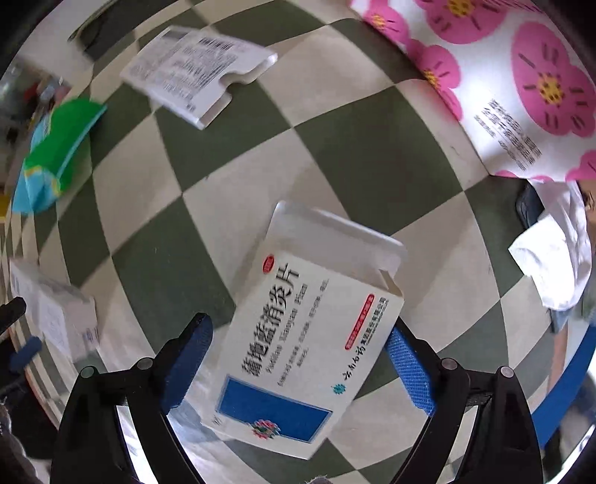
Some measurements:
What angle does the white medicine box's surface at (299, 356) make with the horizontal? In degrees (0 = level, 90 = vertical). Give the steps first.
Normal (right, down, forward): x=-0.06, y=-0.06, z=-1.00
Up: x=-0.06, y=-0.01, z=-1.00
Result: 3°
